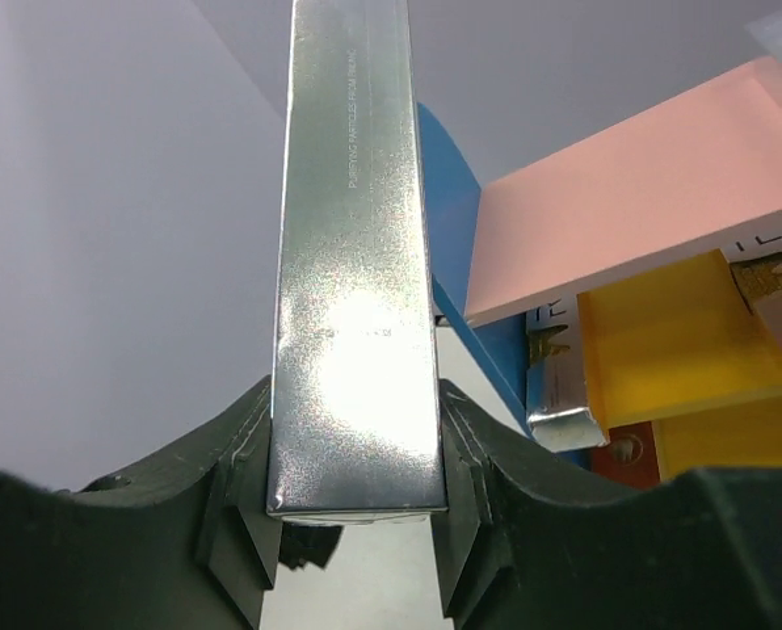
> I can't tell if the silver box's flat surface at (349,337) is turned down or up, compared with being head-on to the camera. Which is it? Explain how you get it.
Normal (right, down, forward): [0.11, -0.40, -0.91]
Result: up
